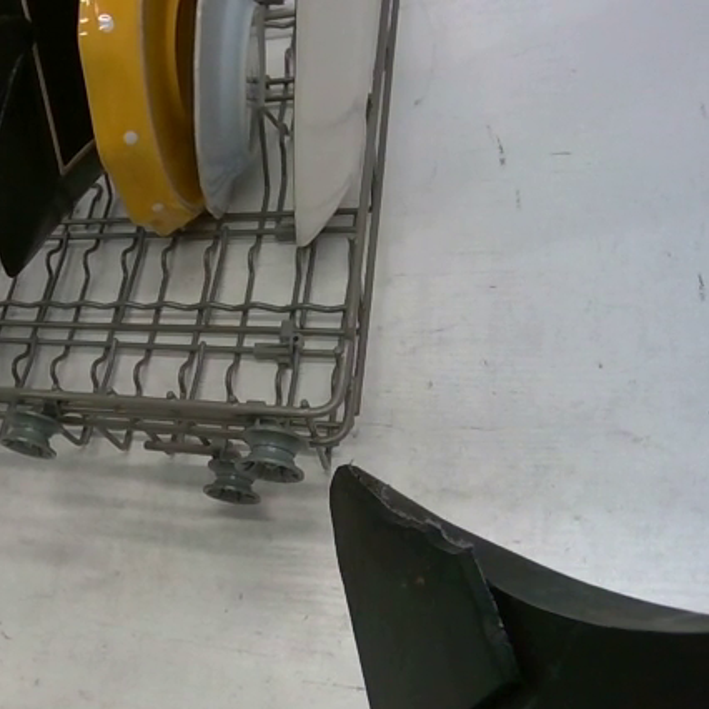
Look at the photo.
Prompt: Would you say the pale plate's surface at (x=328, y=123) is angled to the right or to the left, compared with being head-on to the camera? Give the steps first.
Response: Normal (right, down, forward): x=0.60, y=0.65, z=-0.46
Result: to the right

